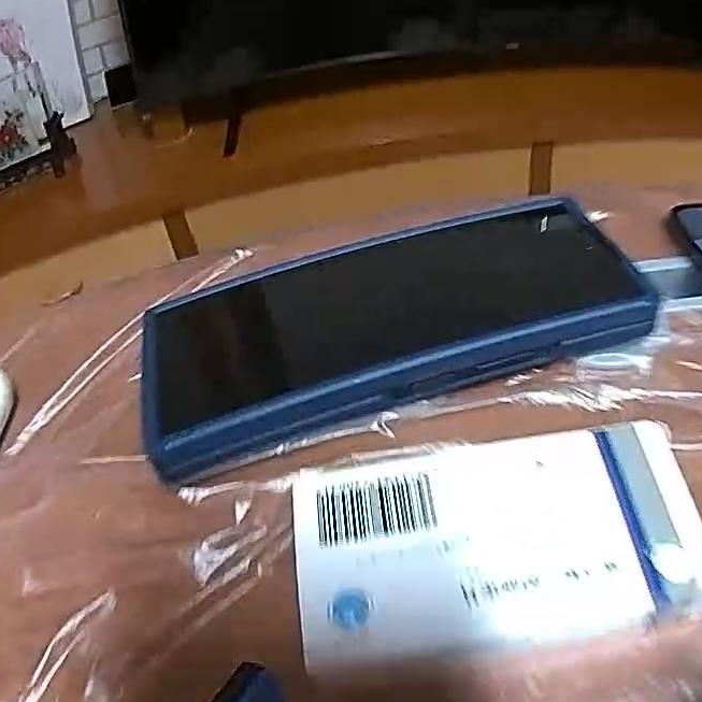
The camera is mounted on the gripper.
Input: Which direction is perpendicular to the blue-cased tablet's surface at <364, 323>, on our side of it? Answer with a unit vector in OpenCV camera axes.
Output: (-0.16, -0.72, -0.68)
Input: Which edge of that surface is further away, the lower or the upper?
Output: the upper edge
